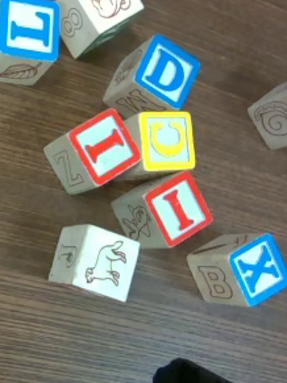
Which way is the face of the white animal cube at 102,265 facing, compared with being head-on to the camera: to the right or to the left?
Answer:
to the right
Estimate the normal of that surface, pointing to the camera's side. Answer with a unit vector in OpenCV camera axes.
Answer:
x=0.54, y=-0.12, z=-0.83
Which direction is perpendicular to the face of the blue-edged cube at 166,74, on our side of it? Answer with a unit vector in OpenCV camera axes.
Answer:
x=0.55, y=-0.12, z=-0.83
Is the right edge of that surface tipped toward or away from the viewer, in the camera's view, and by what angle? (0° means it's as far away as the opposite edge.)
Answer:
away from the viewer by 37 degrees
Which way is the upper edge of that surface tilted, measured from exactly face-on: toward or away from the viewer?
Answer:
away from the viewer
